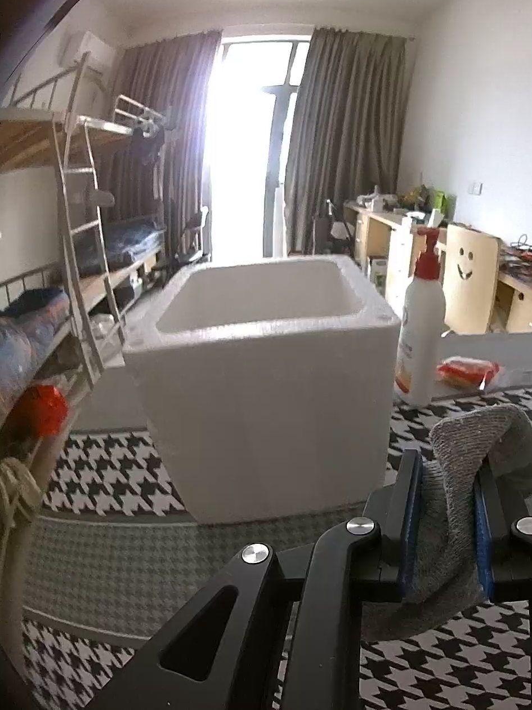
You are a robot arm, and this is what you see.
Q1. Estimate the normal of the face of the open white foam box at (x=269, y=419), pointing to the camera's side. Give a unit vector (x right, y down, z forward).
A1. x=0.01, y=0.48, z=-0.88

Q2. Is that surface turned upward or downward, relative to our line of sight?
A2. down

